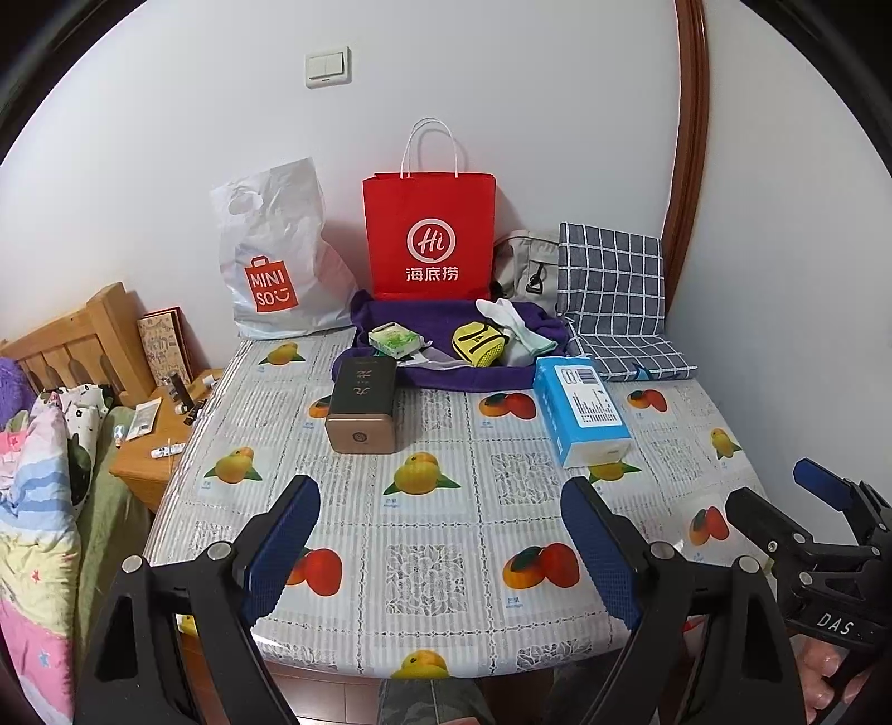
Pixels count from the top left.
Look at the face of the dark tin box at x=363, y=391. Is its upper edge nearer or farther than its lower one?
Farther
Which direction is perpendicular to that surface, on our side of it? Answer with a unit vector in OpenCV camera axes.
[0.02, -0.79, -0.62]
